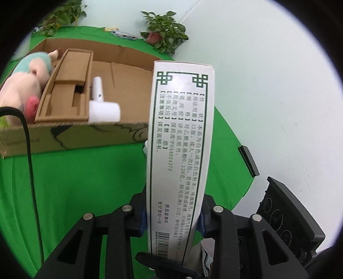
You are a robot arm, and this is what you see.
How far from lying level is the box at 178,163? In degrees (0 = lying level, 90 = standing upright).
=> 39°
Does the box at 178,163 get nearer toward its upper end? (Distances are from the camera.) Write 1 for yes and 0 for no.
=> 1
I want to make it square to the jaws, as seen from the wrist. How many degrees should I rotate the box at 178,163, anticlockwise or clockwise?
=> turn it anticlockwise by 3°
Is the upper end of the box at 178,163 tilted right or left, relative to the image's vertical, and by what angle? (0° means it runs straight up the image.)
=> right by 4°
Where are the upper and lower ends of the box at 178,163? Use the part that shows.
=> 183,61 and 169,264
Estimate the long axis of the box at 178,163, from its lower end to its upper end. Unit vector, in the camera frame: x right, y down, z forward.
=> (0.06, -0.99, -0.09)
